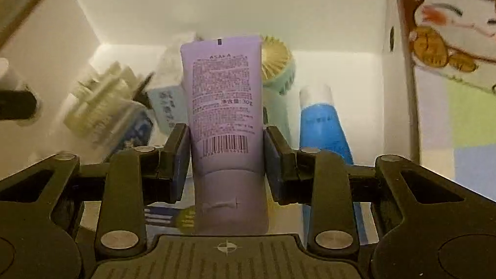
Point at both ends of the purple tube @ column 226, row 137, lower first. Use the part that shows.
column 236, row 236 and column 217, row 38
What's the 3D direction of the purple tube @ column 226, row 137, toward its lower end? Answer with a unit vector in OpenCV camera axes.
x=0.11, y=0.98, z=-0.17
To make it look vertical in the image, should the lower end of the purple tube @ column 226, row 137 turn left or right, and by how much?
turn it 6 degrees left
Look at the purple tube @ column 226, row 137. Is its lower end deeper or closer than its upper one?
closer
